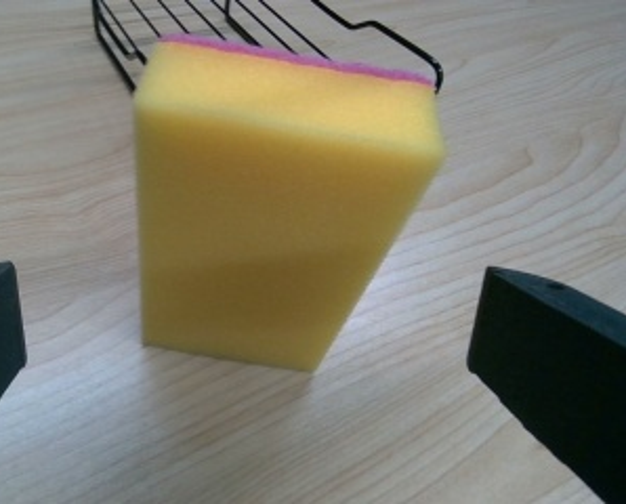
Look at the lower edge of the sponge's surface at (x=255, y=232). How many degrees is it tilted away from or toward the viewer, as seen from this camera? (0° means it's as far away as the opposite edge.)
46 deg away.

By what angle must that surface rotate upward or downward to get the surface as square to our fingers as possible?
Turn it 31 deg up.

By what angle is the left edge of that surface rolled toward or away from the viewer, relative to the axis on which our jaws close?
8 deg away.

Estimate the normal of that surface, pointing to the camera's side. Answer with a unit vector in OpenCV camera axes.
(0.01, 0.75, -0.66)

